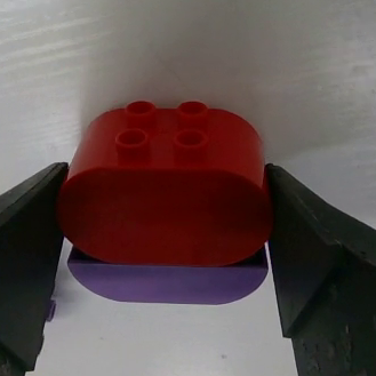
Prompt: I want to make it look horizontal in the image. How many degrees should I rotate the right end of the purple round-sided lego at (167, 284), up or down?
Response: turn it up by 3°

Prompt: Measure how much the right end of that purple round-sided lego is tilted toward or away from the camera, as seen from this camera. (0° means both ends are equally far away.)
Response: toward by 6°

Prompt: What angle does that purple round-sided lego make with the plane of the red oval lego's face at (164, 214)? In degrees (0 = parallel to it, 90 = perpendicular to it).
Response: 0°

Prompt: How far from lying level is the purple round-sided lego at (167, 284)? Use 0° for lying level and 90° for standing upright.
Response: 0°

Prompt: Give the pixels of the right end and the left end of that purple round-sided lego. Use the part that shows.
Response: (268, 288) and (66, 279)

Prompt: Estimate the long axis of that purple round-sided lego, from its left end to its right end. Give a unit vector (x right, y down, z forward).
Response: (1.00, 0.03, -0.06)

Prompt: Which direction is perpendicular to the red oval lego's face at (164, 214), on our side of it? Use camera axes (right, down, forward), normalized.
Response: (-0.06, 0.61, -0.79)

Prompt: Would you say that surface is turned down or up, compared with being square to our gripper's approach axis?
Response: up

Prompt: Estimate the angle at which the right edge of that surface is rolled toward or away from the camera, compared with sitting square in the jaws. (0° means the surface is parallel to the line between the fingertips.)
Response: toward by 4°

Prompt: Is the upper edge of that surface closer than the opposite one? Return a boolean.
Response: true

